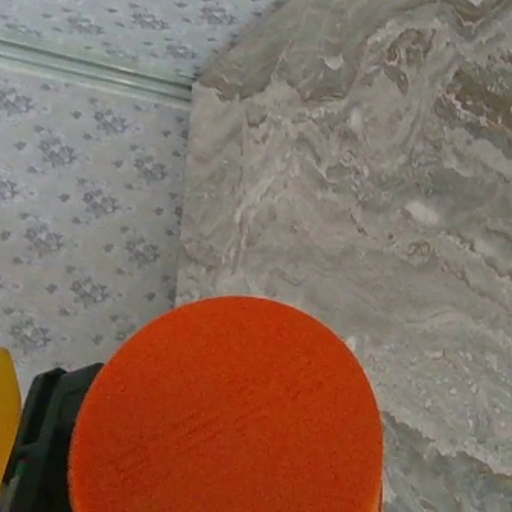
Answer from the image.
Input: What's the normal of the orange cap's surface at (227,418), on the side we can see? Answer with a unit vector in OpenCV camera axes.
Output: x=-0.05, y=-0.55, z=-0.84
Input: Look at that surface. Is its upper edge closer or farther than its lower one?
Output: Farther
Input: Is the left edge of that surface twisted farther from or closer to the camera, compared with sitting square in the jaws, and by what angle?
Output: Farther by 2 deg
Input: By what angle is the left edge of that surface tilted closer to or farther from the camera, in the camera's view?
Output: Farther by 6 deg
